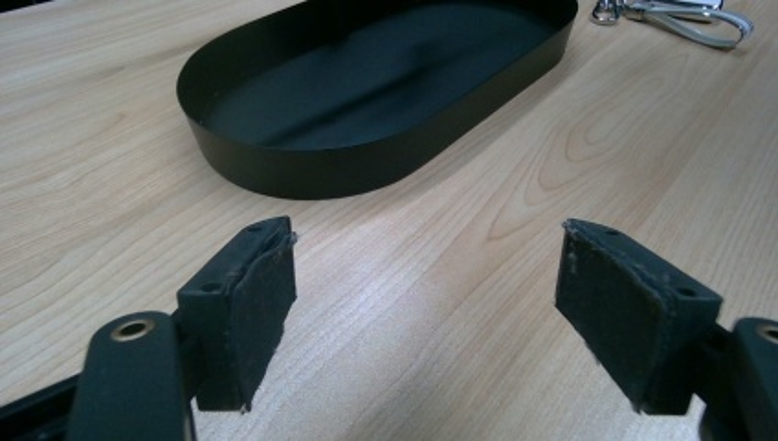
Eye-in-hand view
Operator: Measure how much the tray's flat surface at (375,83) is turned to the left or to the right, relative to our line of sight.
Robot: to the left by 2 degrees
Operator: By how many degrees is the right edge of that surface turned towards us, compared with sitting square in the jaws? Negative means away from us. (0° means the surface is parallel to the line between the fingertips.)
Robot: 0
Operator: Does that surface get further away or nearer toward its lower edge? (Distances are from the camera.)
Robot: nearer
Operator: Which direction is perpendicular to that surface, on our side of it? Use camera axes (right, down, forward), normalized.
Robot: (0.01, -0.65, -0.76)
